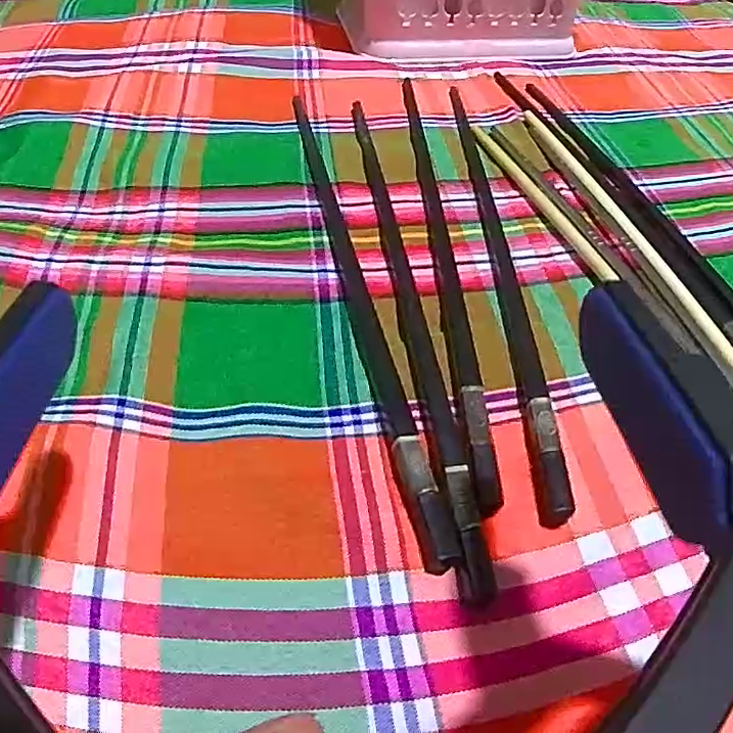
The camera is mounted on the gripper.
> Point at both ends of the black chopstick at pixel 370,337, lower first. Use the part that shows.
447,572 and 294,97
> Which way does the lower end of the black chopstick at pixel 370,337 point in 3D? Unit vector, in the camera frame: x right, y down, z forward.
x=0.23, y=0.76, z=-0.61
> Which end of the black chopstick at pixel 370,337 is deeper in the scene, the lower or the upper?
Upper
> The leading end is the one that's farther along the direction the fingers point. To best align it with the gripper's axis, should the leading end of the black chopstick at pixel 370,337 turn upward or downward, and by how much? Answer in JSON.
{"turn": "down", "degrees": 12}
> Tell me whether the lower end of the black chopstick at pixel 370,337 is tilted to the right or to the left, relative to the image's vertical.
Right
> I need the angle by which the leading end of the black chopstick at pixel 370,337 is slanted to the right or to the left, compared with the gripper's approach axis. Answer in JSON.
{"direction": "left", "degrees": 10}
